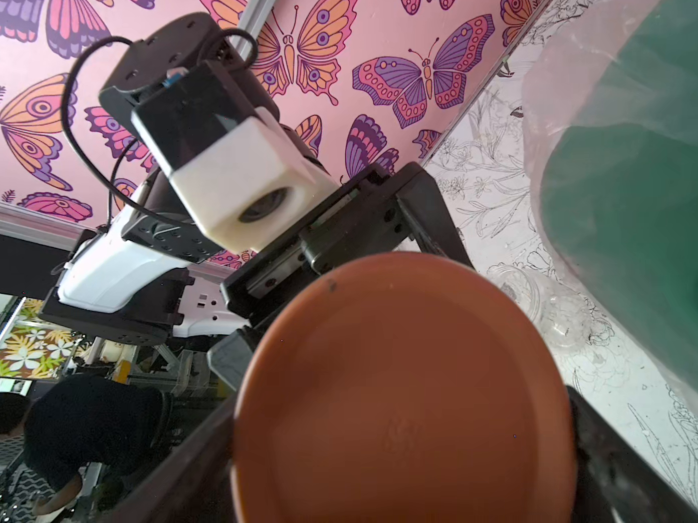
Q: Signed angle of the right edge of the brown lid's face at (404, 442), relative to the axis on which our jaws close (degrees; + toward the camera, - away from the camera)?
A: 0
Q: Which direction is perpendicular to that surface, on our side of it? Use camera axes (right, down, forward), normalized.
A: [-0.15, -0.11, -0.98]
